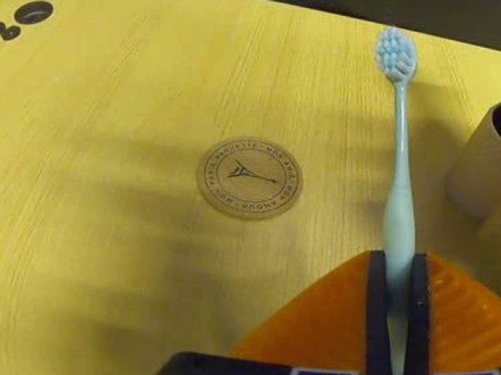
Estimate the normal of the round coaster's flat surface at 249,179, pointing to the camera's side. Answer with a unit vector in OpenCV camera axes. [0.06, -0.54, -0.84]
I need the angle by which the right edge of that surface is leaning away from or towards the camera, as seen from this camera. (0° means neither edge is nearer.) Away by 4 deg
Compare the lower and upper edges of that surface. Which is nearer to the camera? Lower
